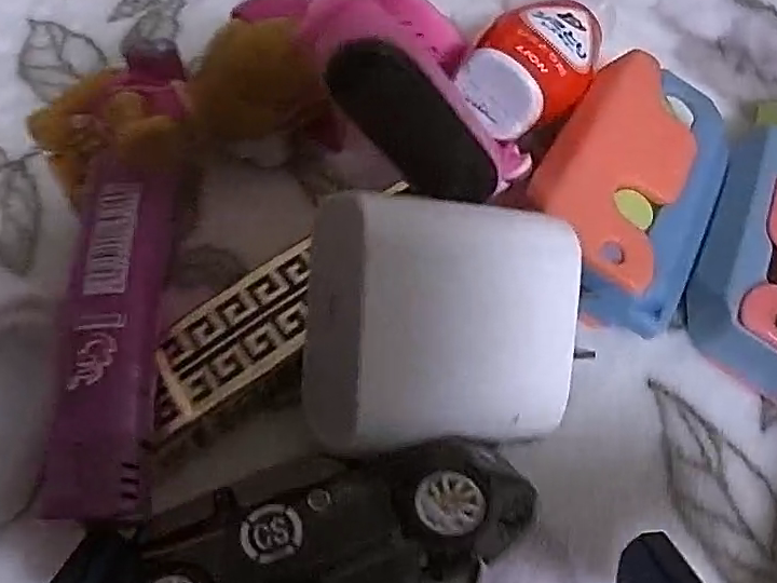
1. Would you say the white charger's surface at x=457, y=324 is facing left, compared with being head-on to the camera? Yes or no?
No.
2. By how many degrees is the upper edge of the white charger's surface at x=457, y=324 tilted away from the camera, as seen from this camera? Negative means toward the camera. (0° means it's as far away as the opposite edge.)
-4
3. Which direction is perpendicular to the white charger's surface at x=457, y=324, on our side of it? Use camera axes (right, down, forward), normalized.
(0.39, 0.01, -0.92)
